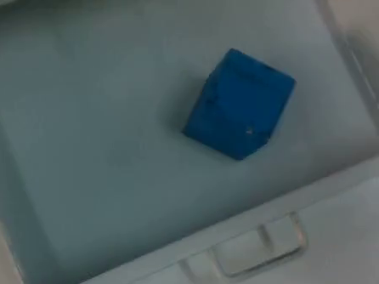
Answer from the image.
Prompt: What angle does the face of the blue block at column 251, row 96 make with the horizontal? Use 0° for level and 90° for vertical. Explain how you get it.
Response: Normal (right, down, forward): (0.19, -0.27, -0.94)
Up: (0.17, -0.42, -0.89)
Result: 10°

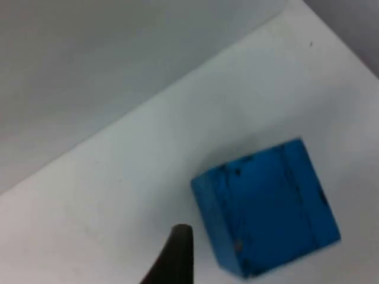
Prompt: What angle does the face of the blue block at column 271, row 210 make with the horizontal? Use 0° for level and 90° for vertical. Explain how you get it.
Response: Normal (right, down, forward): (0.16, -0.24, -0.96)
Up: (0.16, -0.25, -0.95)
Result: 1°

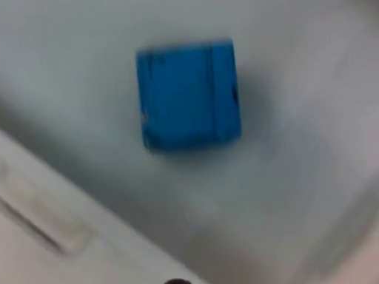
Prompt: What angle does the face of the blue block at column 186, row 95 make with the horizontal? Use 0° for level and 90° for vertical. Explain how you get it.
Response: Normal (right, down, forward): (0.02, -0.20, -0.98)
Up: (0.08, -0.23, -0.97)
Result: 4°

